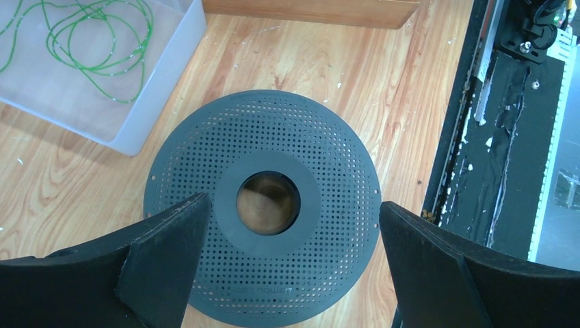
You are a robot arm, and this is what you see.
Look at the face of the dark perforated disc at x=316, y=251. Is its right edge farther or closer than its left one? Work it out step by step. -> Normal (right, down, forward): [0.14, -0.17, -0.98]
Result: farther
